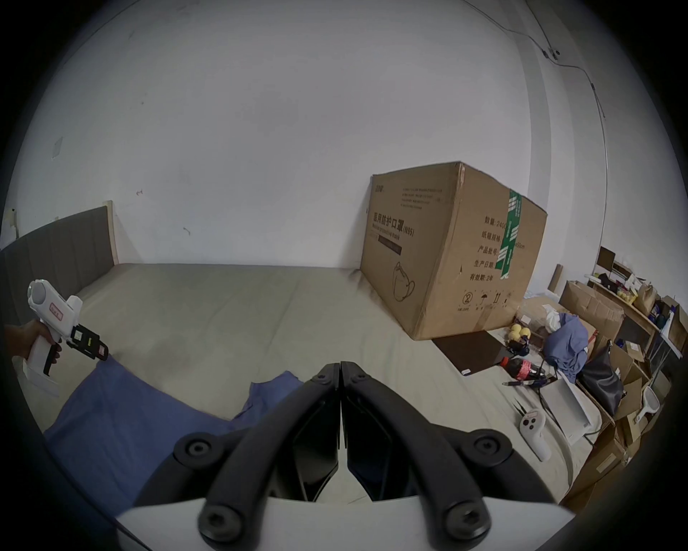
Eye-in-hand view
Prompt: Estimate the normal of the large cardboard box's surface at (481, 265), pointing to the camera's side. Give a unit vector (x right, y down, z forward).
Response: (0.18, 0.38, -0.91)

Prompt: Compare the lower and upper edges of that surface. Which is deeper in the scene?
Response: the lower edge

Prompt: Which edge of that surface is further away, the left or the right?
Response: the right edge

